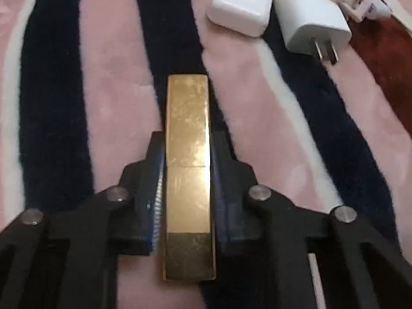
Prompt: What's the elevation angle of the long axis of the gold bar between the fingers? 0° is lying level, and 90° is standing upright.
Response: 4°.

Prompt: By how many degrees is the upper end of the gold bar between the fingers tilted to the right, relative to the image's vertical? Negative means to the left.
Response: 1

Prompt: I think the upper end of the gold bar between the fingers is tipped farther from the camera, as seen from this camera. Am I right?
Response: Yes.

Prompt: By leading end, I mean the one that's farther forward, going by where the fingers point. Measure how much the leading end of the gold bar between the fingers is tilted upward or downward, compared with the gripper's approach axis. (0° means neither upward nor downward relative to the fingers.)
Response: 40° up.

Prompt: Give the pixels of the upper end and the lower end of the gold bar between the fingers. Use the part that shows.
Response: (188, 74) and (186, 283)

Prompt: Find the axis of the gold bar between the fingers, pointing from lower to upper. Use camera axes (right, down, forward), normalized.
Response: [-0.02, -0.96, 0.28]

